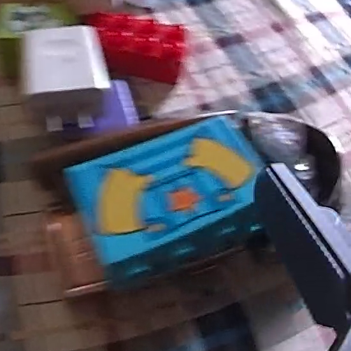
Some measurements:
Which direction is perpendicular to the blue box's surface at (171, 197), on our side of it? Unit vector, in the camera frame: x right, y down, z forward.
[0.11, -0.50, -0.86]

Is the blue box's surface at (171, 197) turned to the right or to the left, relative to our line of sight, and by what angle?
6 degrees right

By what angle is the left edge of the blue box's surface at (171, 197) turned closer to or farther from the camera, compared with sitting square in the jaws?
4 degrees farther

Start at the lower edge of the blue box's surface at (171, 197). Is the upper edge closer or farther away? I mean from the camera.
Farther away

